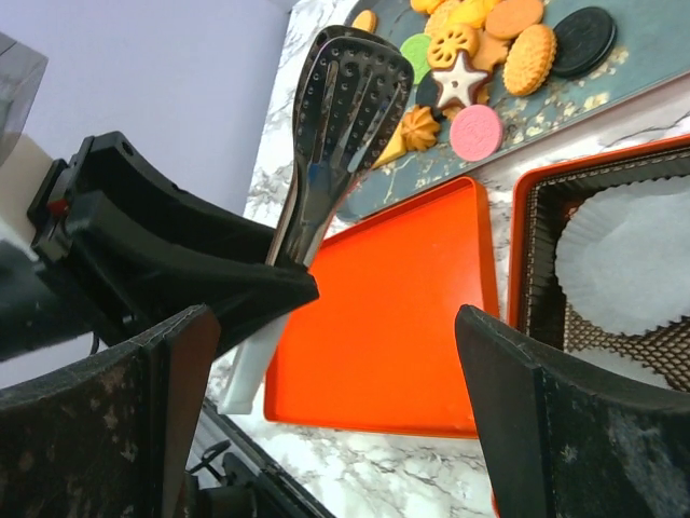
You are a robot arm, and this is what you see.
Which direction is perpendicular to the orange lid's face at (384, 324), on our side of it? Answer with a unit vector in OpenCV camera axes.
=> x=-0.78, y=-0.21, z=-0.59
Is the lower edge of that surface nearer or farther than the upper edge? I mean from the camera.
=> Nearer.
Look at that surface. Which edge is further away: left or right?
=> The left edge.
